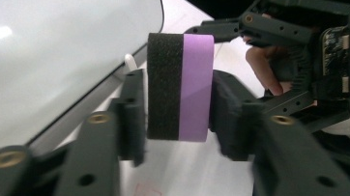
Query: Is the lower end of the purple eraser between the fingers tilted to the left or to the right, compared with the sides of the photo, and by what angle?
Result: 2 degrees to the left
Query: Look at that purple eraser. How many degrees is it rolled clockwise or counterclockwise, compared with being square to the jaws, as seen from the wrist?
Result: 1 degree clockwise
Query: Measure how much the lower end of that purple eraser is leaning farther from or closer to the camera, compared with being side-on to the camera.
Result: 8 degrees farther from the camera
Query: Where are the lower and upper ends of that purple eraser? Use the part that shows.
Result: (x=193, y=140) and (x=197, y=34)
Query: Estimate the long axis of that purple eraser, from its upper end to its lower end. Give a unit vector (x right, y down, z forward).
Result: x=-0.02, y=0.99, z=0.17
